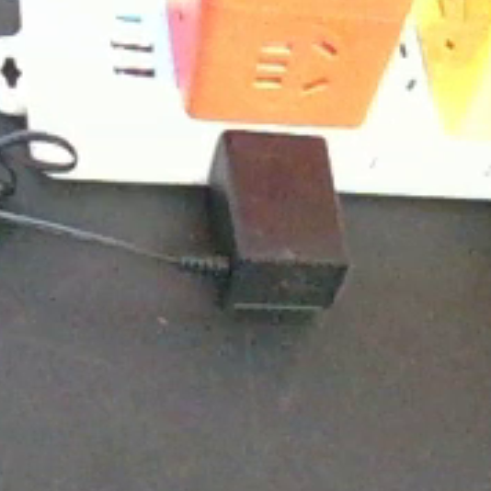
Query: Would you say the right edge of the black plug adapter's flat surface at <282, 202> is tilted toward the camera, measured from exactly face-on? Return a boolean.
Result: false
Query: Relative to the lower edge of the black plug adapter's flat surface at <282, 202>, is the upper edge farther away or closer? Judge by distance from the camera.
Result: farther away
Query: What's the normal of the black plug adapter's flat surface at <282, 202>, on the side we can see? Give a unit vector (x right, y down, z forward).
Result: (0.20, -0.58, -0.79)
